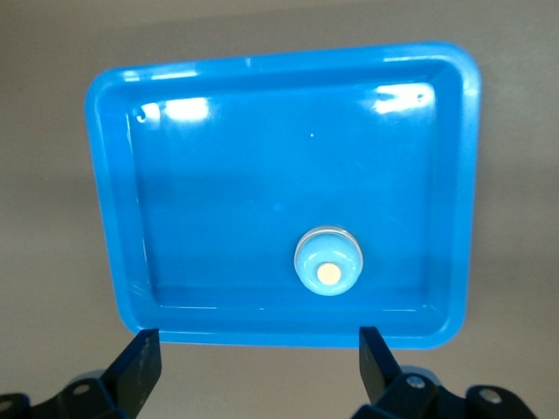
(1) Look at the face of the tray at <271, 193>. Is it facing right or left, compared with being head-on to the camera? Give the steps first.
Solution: Normal (right, down, forward): (-0.13, 0.21, -0.97)
Result: left
